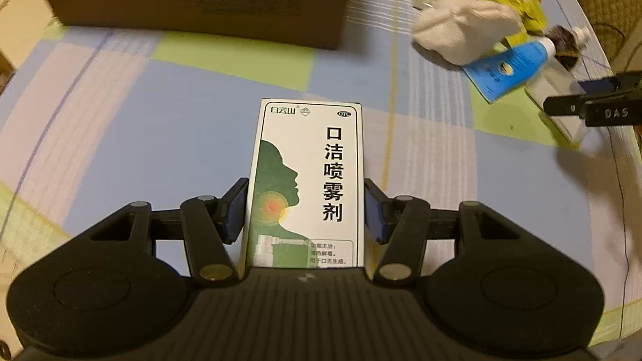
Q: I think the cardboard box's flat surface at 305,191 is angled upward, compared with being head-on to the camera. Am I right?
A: yes
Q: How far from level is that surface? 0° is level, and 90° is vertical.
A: 5°
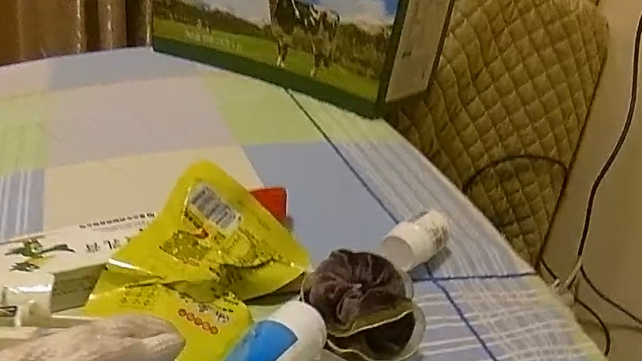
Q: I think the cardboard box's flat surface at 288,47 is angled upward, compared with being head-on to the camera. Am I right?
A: no
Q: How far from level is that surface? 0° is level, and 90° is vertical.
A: 90°
